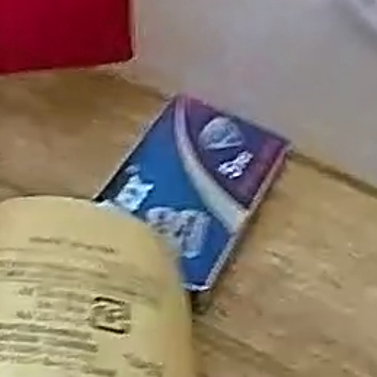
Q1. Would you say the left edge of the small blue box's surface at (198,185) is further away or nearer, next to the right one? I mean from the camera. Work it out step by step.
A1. Normal (right, down, forward): (0.17, -0.69, -0.71)
Result: nearer

